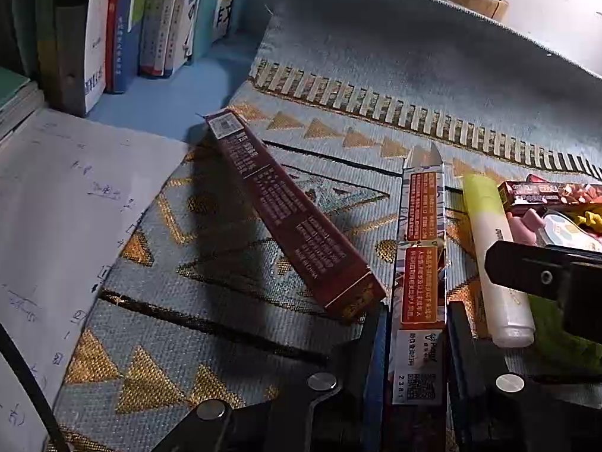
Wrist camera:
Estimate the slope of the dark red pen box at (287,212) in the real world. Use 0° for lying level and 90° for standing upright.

6°.

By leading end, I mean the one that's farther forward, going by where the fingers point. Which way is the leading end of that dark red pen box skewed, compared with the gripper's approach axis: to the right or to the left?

To the left.

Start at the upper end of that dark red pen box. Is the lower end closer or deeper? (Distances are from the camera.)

Closer.

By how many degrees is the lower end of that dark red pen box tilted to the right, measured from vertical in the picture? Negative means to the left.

37

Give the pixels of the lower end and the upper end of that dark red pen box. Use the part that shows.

(366,312) and (215,109)

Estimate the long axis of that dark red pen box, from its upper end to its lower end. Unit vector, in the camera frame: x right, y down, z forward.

[0.48, 0.61, -0.63]

